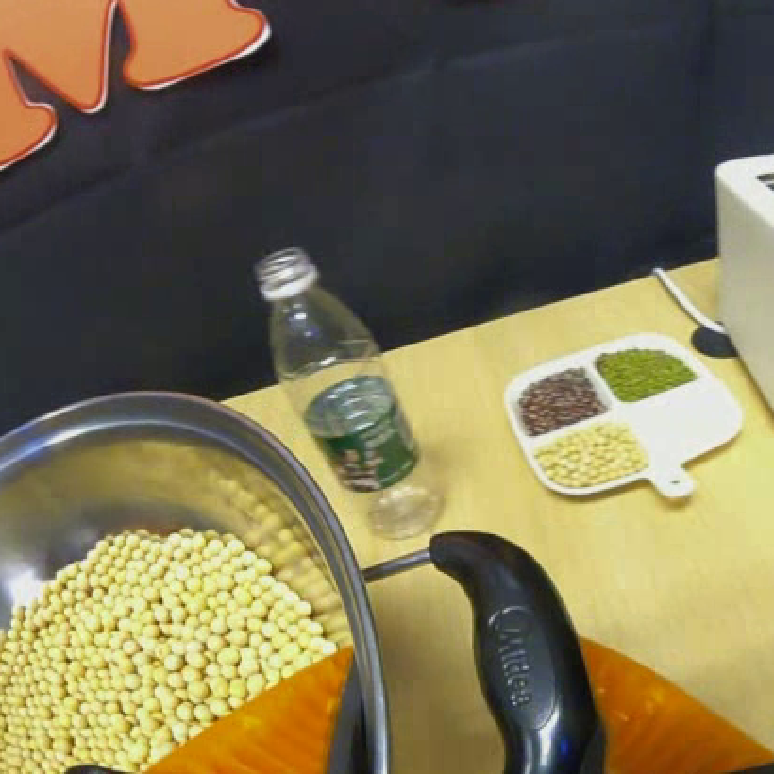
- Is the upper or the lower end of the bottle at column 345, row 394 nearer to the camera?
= the upper end
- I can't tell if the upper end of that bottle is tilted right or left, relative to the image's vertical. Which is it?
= left
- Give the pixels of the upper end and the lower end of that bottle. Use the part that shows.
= column 276, row 252 and column 419, row 533
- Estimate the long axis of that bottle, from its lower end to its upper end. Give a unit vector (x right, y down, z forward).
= (-0.35, -0.84, -0.42)
